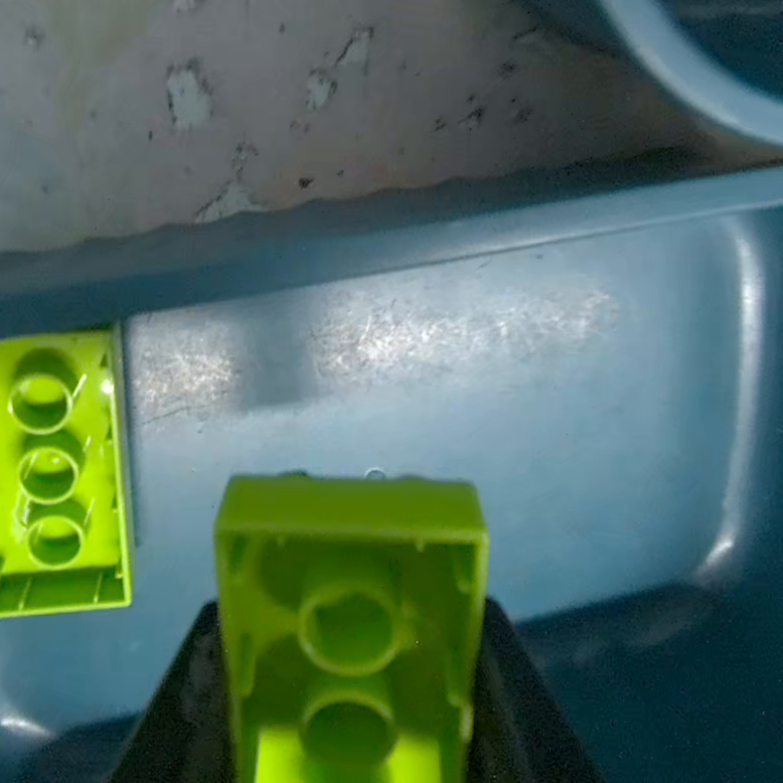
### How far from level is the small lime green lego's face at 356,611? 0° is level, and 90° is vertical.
14°

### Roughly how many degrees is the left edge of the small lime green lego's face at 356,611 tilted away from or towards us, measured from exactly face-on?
towards us by 6°

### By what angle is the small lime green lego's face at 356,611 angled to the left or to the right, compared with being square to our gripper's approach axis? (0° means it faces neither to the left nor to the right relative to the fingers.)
to the right by 4°

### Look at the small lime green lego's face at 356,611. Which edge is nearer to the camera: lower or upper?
the upper edge

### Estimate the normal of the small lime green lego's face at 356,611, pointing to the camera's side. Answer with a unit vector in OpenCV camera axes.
[0.14, 0.26, -0.95]

